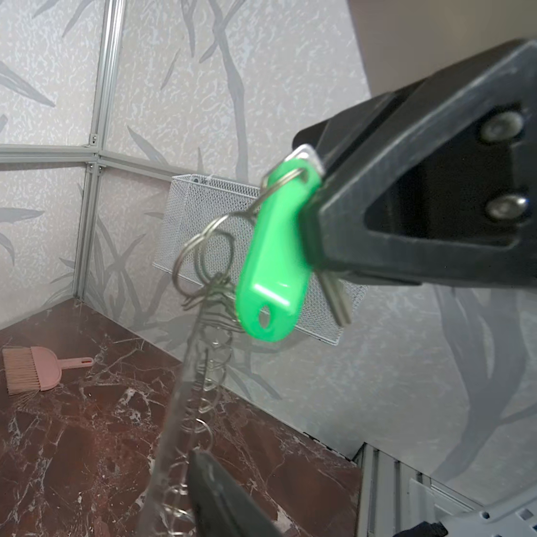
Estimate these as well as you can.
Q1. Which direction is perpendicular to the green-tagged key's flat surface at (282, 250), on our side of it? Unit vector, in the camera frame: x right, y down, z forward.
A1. [0.74, -0.05, -0.67]

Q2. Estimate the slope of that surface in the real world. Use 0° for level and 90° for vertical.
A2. 62 degrees

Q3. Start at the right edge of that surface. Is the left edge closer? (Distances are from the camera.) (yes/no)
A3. yes

